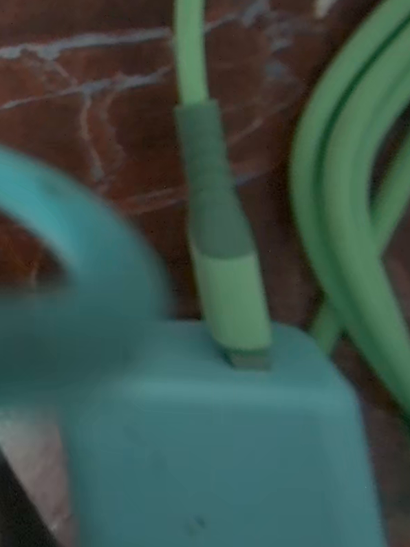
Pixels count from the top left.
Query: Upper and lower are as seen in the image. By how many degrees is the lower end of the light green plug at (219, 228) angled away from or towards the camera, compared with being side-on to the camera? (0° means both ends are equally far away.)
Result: 2 degrees away
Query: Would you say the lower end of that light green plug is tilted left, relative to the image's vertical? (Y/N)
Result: N
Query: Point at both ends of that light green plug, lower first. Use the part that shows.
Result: (246, 367) and (195, 102)
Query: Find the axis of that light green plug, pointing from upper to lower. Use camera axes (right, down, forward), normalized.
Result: (0.10, 0.99, 0.10)
